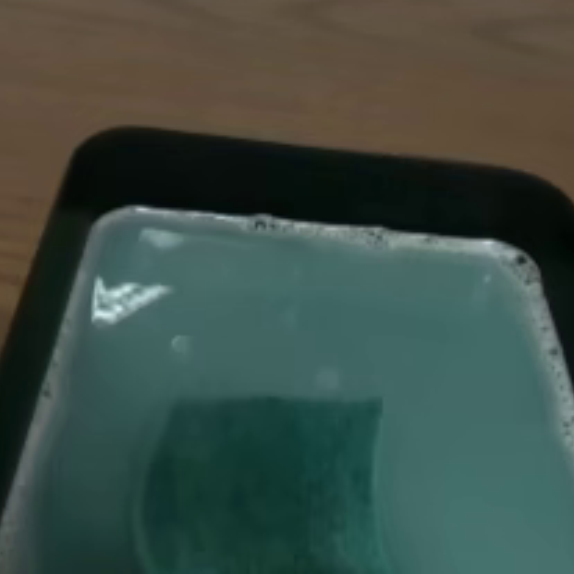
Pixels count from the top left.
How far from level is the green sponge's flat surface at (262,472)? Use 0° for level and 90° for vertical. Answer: 1°.
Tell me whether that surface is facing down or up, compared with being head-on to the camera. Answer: Up.
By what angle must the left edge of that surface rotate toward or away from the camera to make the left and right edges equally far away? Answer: Turn it 8° away from the camera.
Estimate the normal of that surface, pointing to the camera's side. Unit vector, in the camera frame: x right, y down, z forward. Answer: (0.13, -0.70, -0.70)
